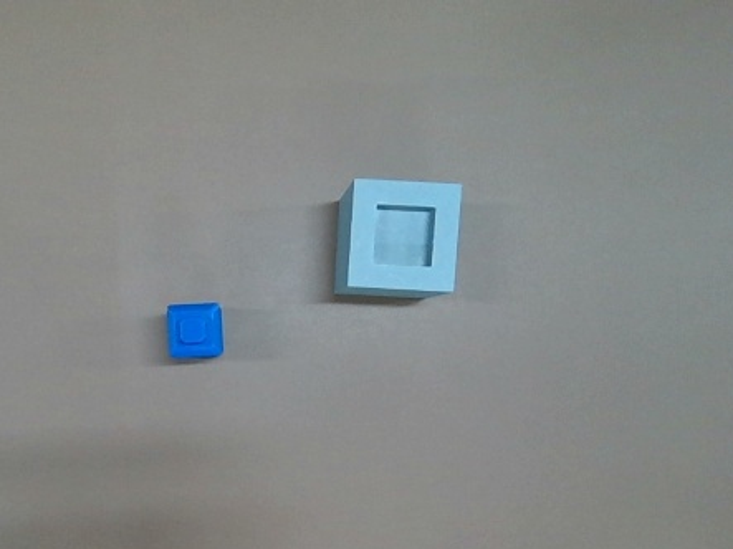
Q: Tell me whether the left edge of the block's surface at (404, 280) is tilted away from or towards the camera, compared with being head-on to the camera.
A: Towards
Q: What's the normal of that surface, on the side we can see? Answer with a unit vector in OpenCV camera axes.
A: (0.18, -0.10, -0.98)
